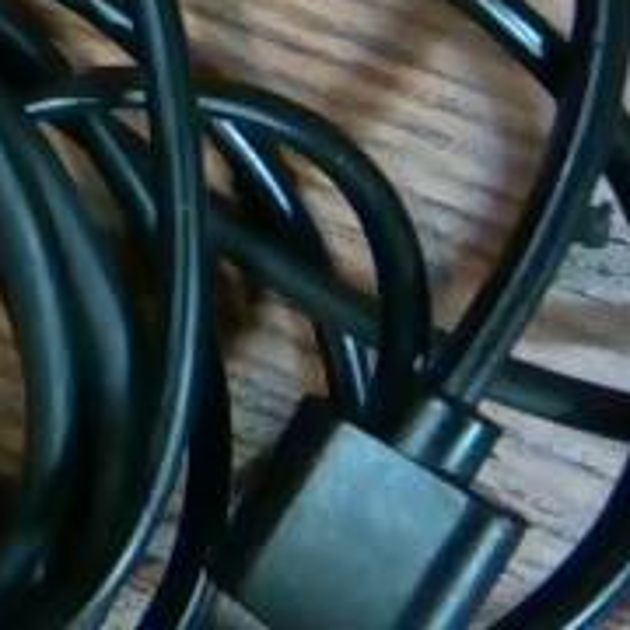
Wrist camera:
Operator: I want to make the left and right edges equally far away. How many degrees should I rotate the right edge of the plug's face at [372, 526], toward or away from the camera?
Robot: Turn it 4° toward the camera.
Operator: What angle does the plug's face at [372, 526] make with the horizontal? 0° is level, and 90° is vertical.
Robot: 16°.
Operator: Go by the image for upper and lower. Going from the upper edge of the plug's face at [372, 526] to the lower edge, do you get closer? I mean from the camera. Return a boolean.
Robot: False
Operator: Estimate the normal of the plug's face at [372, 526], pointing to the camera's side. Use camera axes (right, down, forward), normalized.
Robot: (0.06, 0.29, -0.95)
